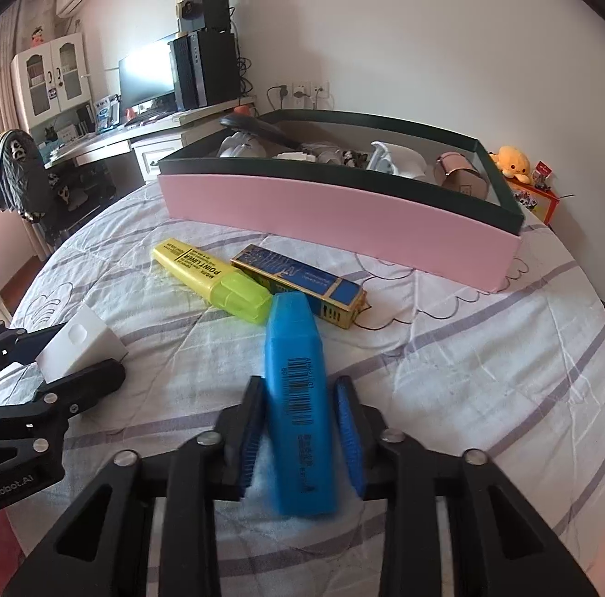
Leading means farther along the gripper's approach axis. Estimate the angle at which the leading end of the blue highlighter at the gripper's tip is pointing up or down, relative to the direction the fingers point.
up by 44°
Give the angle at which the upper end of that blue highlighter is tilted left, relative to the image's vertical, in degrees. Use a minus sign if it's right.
4
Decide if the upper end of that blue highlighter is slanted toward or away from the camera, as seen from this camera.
away from the camera
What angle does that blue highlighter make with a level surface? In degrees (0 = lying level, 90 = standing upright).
10°
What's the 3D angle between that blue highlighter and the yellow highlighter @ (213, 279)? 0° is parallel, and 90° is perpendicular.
48°
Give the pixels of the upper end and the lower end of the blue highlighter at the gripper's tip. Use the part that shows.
(291, 291) and (307, 515)
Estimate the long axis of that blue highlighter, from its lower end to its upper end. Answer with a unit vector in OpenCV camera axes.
[-0.07, -0.82, 0.57]
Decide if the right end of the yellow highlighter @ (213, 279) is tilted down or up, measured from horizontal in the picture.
down
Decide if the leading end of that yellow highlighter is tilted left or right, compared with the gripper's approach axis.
left
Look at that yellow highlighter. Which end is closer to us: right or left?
the right end
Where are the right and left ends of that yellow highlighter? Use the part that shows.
(269, 315) and (157, 242)
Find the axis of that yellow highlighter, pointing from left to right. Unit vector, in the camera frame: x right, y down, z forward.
[0.78, 0.44, -0.45]
